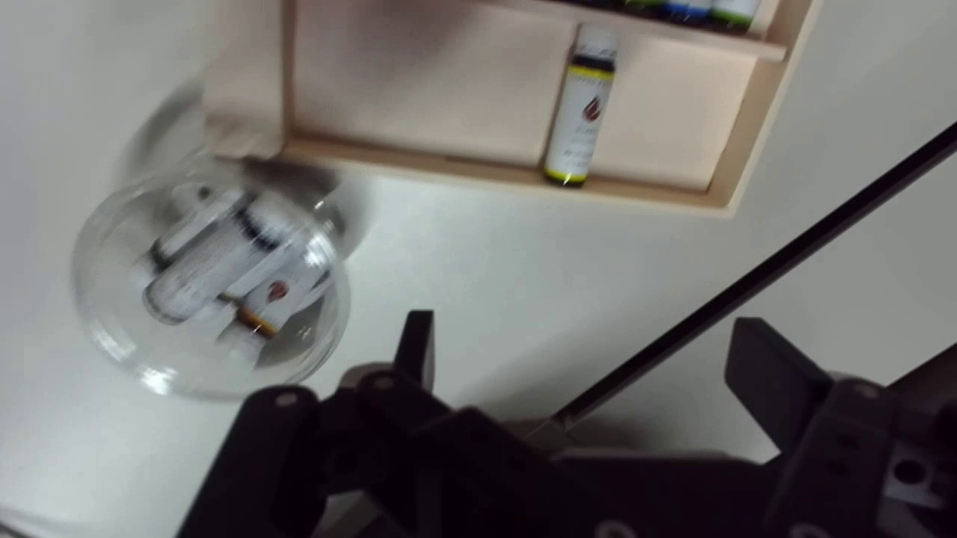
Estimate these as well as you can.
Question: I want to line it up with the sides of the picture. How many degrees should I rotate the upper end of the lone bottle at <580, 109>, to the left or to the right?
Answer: turn it 15° to the left

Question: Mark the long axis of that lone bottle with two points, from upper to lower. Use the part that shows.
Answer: <602, 26> and <560, 184>

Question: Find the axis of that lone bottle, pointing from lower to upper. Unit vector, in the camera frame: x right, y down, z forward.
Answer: [0.19, -0.89, -0.41]

